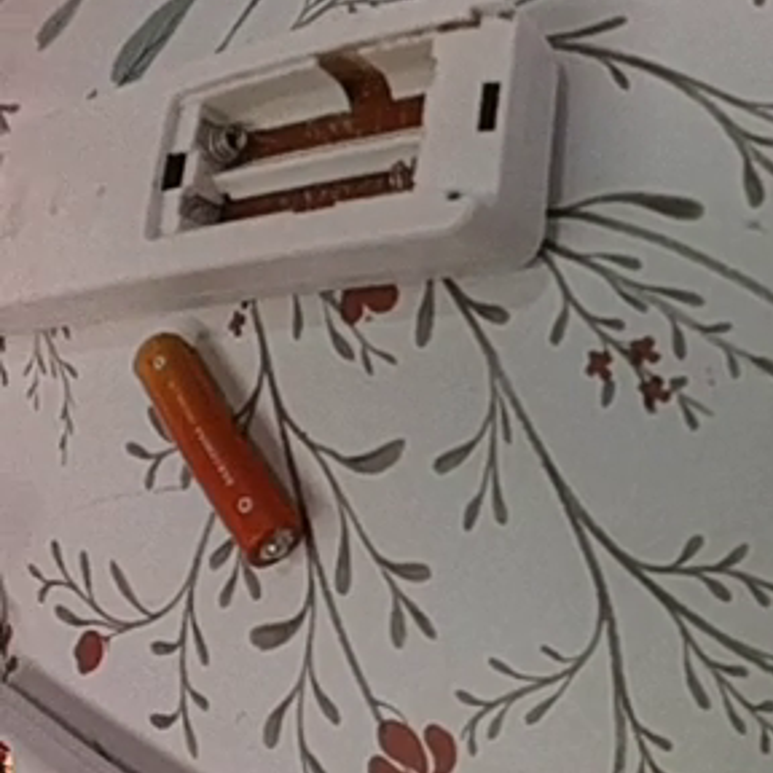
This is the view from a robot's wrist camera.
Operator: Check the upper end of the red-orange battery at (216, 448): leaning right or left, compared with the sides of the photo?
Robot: Left
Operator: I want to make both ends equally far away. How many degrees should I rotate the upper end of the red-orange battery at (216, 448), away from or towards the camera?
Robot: Turn it 34 deg towards the camera
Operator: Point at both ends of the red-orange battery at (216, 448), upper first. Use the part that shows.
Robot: (153, 336) and (284, 555)
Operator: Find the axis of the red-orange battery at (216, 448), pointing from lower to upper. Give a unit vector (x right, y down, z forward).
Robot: x=-0.54, y=-0.68, z=0.50
